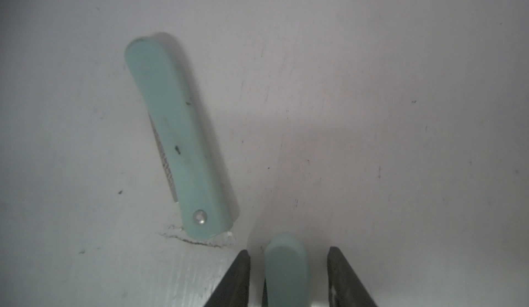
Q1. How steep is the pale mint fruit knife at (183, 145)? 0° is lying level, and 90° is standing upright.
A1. 0 deg.

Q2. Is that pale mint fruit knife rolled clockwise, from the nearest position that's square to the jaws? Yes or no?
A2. No.

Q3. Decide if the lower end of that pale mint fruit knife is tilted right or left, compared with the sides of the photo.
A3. Right.

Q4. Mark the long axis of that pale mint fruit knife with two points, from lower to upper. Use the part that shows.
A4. (211, 239) and (149, 36)

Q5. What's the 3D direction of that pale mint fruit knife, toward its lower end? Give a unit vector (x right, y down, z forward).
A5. (0.32, 0.95, -0.03)

